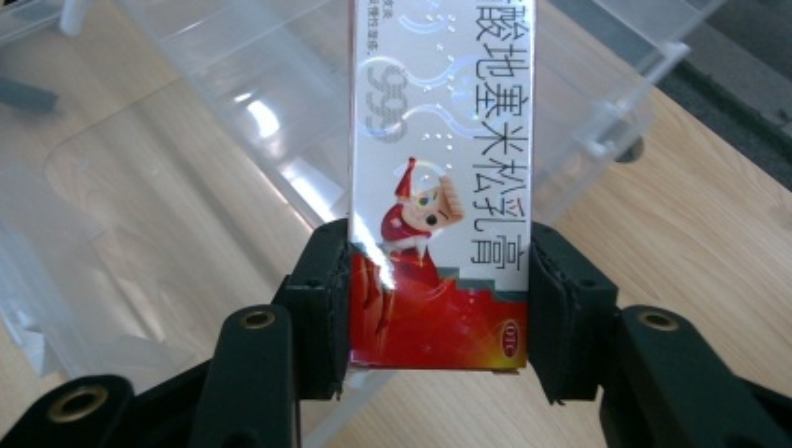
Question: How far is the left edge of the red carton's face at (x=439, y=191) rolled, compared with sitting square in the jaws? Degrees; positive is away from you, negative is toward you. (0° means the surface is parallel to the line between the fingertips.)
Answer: 2

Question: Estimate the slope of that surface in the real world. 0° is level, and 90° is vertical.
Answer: 21 degrees.

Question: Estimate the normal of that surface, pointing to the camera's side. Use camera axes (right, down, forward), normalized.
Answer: [-0.03, -0.03, -1.00]

